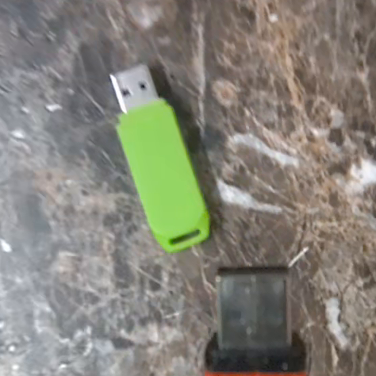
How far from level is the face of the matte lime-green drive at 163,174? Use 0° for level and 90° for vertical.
1 degree
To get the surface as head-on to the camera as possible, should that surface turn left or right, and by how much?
turn it right by 9 degrees
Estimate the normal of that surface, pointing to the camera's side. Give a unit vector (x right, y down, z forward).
(-0.11, 0.06, -0.99)
